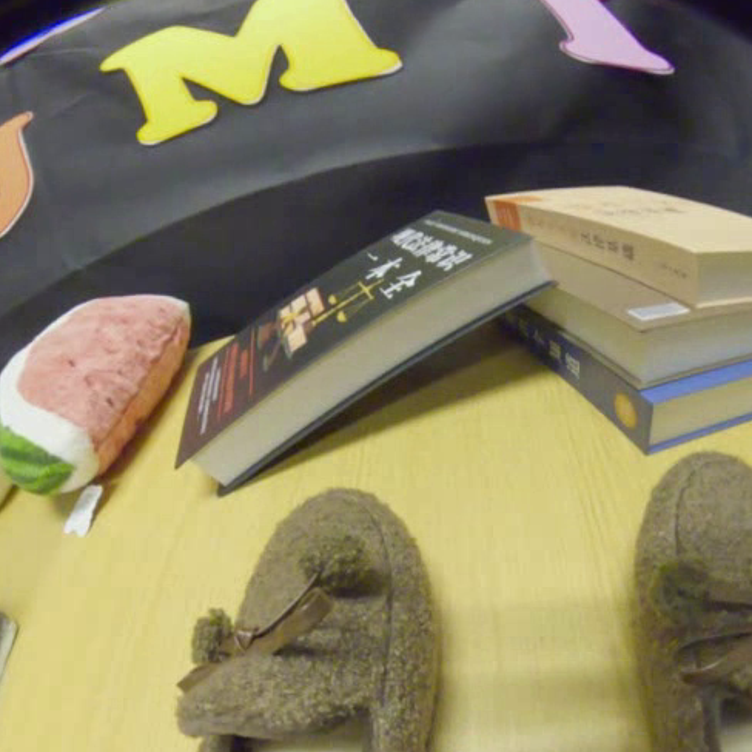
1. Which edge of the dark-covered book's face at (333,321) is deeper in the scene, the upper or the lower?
upper
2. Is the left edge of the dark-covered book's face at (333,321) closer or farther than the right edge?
farther
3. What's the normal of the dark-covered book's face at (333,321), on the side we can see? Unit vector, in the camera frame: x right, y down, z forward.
[-0.55, -0.67, -0.50]
